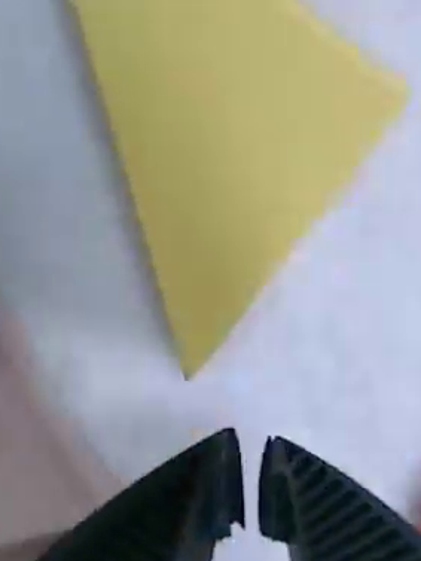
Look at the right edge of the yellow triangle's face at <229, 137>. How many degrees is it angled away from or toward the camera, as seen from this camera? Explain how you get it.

Normal (right, down, forward): (-0.10, 0.42, -0.90)
Result: Toward by 4 degrees

